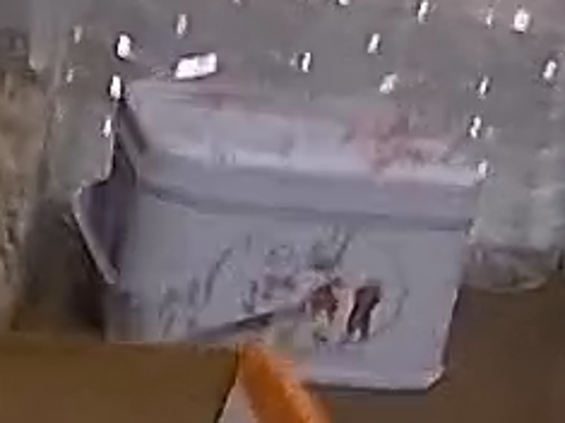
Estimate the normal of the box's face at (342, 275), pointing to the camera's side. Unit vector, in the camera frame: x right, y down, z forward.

[0.32, 0.29, -0.90]

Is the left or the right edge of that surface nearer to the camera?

left

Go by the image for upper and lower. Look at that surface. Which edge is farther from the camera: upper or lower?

lower

